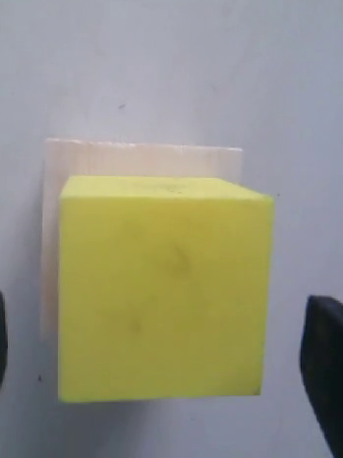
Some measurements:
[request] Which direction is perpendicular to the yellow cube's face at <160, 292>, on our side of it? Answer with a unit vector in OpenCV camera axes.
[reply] (0.16, 0.18, -0.97)
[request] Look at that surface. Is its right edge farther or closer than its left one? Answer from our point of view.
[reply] Farther
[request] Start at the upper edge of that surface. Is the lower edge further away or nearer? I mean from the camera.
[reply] Further away
